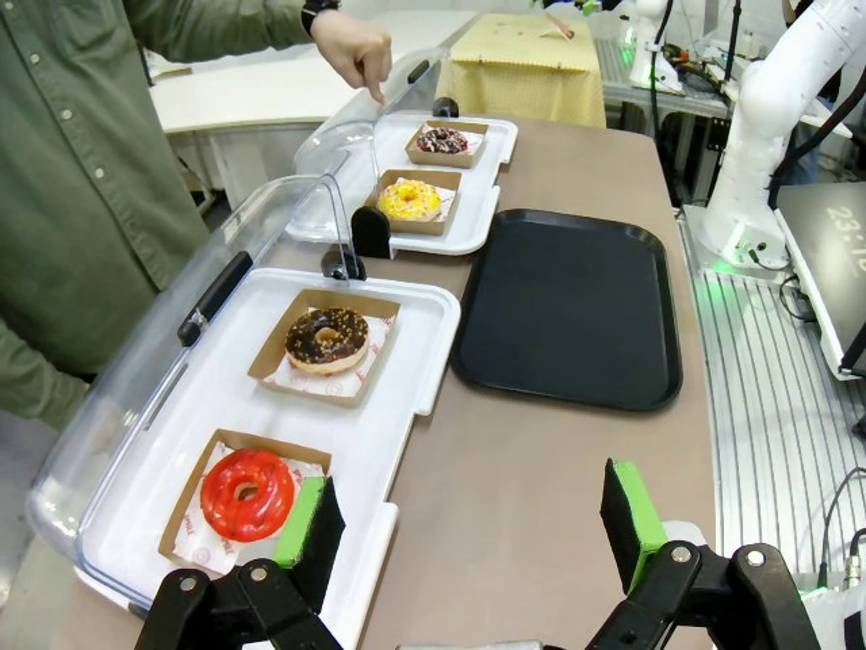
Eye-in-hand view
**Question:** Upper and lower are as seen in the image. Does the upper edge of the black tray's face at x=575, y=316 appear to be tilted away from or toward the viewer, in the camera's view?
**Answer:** Away

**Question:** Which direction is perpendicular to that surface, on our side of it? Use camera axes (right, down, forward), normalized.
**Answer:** (-0.06, -0.70, -0.71)

